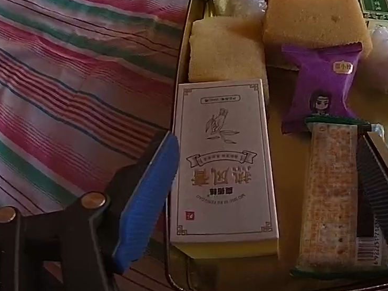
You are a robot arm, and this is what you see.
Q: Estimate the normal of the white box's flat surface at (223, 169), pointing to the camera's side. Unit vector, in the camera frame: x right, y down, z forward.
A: [-0.21, -0.45, -0.87]
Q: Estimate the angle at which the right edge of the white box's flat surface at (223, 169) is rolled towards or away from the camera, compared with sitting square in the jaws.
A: towards the camera by 2 deg
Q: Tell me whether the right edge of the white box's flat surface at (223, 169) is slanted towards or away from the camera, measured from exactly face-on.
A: towards the camera
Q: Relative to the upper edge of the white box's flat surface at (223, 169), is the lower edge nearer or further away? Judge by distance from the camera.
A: nearer
